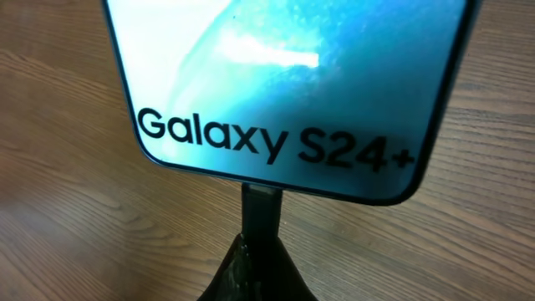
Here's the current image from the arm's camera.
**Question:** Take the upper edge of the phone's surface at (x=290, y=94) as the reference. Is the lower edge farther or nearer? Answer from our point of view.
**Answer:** farther

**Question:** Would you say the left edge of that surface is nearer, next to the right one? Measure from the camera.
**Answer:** no

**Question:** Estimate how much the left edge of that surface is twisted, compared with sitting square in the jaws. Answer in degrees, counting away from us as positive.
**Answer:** 16

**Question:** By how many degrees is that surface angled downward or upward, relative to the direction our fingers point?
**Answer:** 1° downward

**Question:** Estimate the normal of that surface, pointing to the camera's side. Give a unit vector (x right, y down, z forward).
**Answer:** [-0.28, 0.42, -0.87]

